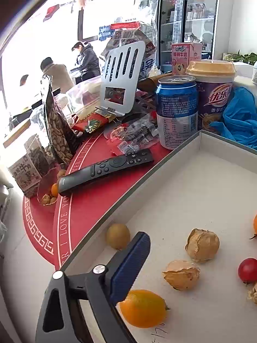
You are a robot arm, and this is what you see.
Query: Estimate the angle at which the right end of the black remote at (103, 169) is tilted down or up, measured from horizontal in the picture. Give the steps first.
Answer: Ends: right (152, 153); left (57, 189)
Result: up by 21°
